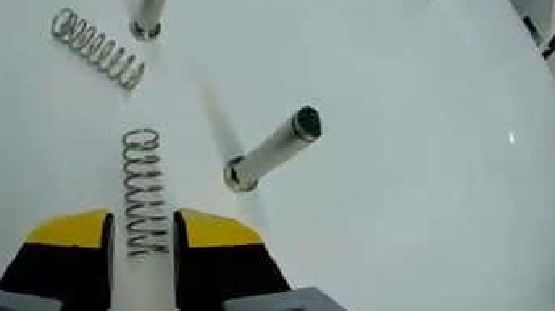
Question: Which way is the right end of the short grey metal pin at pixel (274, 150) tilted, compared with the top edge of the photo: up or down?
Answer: Up

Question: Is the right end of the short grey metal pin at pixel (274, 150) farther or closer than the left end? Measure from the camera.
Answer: Closer

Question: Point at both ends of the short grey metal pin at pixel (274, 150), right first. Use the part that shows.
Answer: (320, 115) and (227, 183)

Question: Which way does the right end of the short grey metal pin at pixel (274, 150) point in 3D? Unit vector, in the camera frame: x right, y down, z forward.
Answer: x=0.50, y=-0.33, z=-0.80

